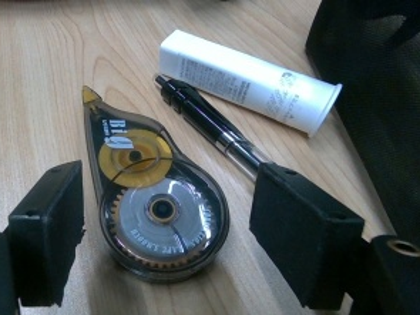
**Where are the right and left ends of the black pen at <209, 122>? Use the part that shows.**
<263, 171> and <157, 75>

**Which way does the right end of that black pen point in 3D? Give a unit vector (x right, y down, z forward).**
x=0.67, y=0.67, z=-0.31

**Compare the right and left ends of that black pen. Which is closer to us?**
right

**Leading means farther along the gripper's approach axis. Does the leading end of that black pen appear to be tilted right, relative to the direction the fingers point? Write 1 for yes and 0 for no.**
0

